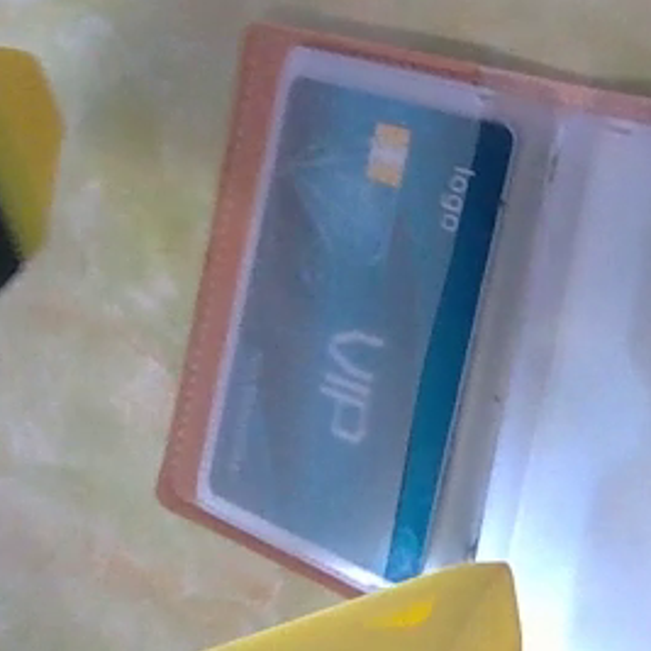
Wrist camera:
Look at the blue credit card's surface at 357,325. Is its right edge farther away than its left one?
No
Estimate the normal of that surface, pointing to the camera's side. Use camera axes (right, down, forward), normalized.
[-0.73, 0.03, -0.69]
